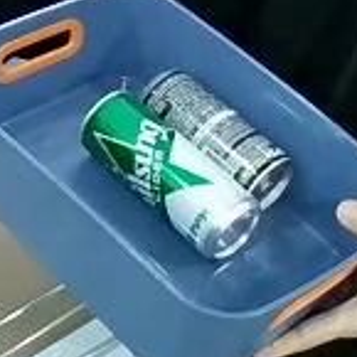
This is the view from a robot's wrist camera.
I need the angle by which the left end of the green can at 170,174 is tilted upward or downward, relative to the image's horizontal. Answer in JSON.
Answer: {"direction": "up", "degrees": 40}
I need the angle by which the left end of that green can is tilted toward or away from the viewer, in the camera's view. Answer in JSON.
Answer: {"direction": "away", "degrees": 25}
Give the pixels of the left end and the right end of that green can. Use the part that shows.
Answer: 91,109 and 248,240
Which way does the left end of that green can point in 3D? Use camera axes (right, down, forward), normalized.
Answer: (-0.70, -0.59, 0.40)
